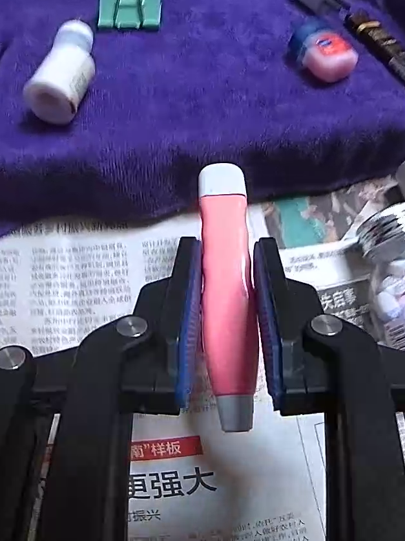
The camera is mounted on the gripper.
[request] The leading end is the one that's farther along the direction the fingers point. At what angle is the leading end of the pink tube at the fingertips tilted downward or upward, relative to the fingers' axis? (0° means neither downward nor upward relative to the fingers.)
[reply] up by 42 degrees
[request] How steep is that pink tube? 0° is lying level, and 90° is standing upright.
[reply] 5 degrees
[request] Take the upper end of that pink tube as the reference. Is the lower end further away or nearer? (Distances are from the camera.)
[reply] nearer
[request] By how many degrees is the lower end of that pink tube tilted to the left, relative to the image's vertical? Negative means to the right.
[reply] -3
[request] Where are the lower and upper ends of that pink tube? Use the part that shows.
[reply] column 237, row 431 and column 224, row 163
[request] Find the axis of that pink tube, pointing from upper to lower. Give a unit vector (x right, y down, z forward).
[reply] [0.02, 0.96, -0.27]
